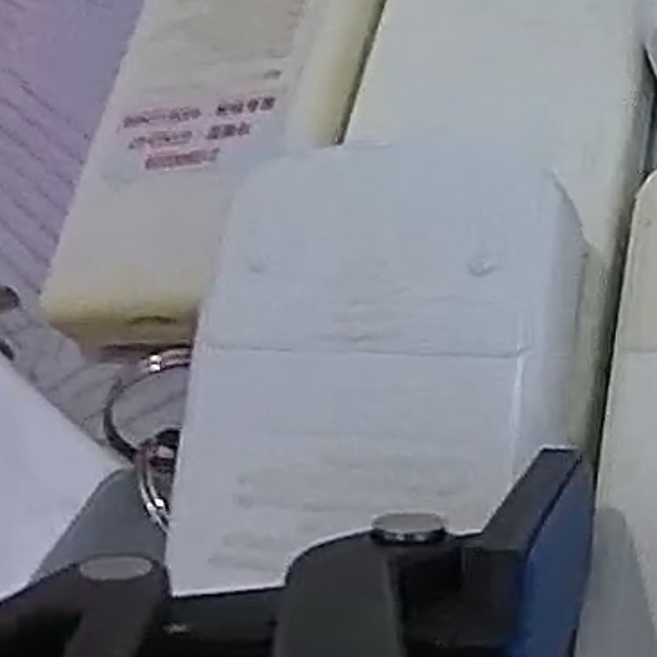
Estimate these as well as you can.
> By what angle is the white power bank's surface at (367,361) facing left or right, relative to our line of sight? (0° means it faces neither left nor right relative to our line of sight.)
23° left
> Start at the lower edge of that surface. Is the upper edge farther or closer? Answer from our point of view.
Farther
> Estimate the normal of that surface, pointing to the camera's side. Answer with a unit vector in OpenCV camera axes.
[-0.39, -0.33, -0.86]
